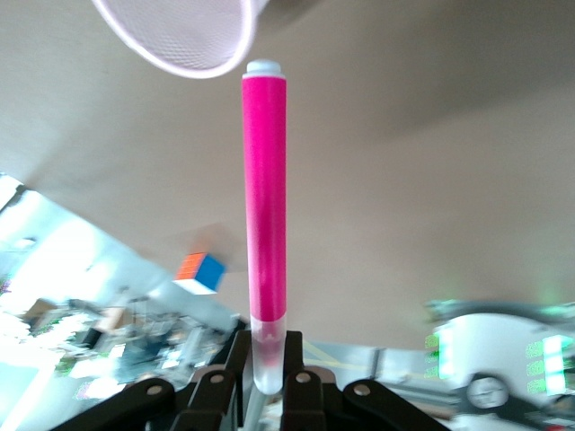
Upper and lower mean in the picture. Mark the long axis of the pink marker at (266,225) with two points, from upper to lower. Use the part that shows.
(263,60) and (270,393)
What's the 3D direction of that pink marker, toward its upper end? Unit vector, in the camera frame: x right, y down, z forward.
[0.01, -0.89, -0.45]
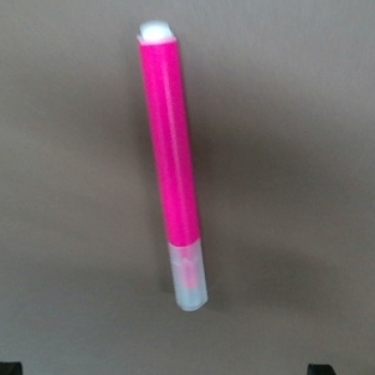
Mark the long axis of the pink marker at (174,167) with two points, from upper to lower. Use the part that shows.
(157,21) and (191,310)
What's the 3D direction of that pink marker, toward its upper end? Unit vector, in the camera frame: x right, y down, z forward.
[-0.10, -0.93, -0.36]
